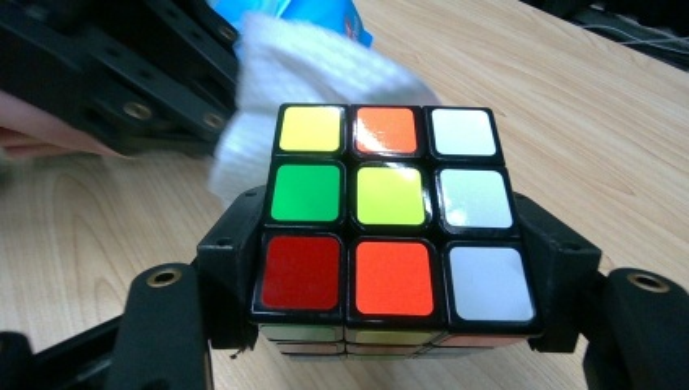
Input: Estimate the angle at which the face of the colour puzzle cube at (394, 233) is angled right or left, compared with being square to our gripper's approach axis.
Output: Left by 1°.
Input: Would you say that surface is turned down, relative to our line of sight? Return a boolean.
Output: False
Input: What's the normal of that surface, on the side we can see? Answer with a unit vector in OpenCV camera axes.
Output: (0.00, -0.47, -0.88)
